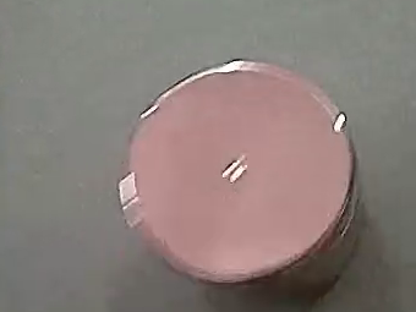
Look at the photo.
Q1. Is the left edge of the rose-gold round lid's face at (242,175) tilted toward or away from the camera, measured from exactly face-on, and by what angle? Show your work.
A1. Normal (right, down, forward): [-0.21, -0.25, -0.95]
Result: 10° away from the camera

